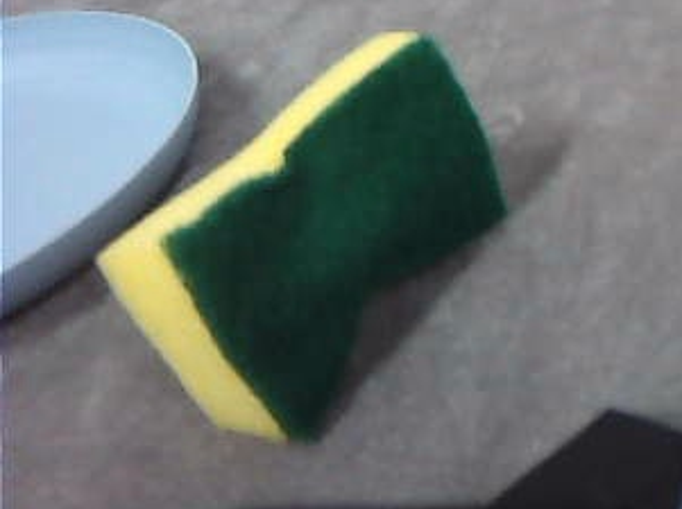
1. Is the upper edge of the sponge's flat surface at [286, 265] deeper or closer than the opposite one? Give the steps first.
Normal (right, down, forward): (0.79, 0.12, -0.60)
Result: Closer
